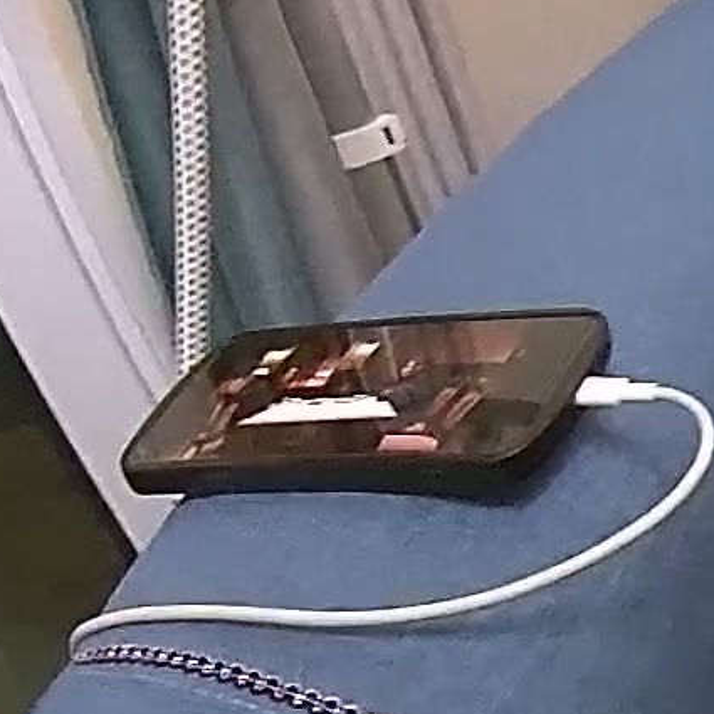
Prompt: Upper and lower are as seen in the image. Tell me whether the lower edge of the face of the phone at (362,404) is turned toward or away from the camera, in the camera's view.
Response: Toward

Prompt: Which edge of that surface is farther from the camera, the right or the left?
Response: Left

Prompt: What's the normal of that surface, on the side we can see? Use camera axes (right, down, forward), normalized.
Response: x=-0.35, y=-0.82, z=-0.46

